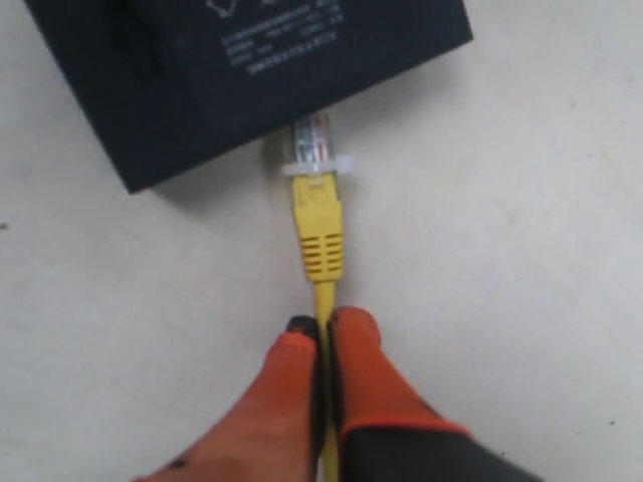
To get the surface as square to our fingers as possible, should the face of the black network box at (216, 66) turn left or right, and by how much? Turn it 16° left.
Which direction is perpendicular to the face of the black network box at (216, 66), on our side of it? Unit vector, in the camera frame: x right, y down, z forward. [0.29, 0.24, -0.93]
